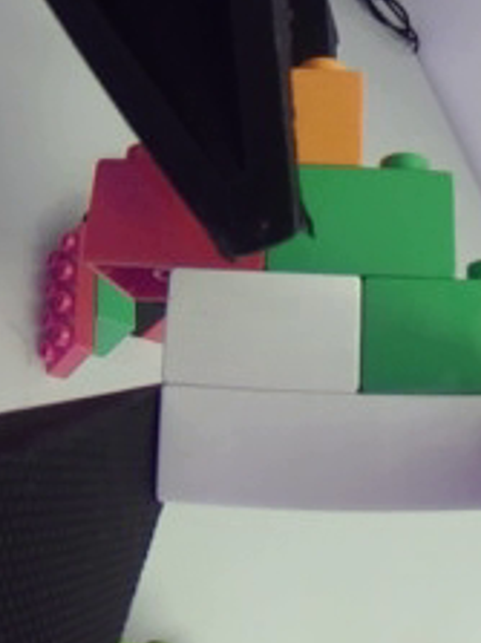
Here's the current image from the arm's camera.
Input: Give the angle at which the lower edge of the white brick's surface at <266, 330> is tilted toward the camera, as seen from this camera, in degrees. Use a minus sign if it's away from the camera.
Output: 8
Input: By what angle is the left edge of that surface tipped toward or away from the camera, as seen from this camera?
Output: 8 degrees away from the camera.
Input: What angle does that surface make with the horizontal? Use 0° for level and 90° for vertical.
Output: 53 degrees.
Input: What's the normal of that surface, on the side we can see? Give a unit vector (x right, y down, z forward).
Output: [-0.17, -0.15, -0.97]
